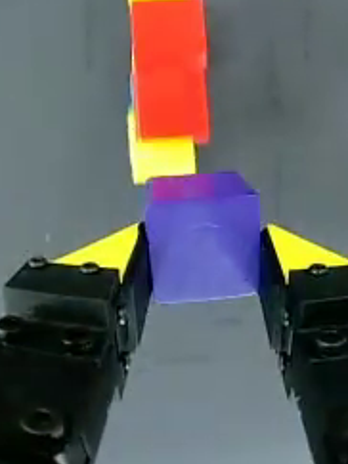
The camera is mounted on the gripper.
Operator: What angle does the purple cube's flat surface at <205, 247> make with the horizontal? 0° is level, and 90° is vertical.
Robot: 4 degrees.
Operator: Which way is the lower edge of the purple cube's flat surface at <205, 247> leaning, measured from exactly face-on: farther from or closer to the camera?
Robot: Farther.
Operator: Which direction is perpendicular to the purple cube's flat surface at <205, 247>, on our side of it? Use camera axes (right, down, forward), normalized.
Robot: x=0.00, y=0.25, z=-0.97
